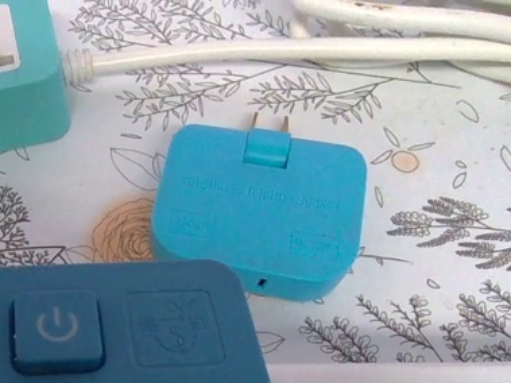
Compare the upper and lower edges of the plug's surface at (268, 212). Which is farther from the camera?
the upper edge

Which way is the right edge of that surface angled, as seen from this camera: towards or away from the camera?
away

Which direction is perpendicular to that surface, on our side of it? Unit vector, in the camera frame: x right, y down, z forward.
(0.16, -0.56, -0.81)

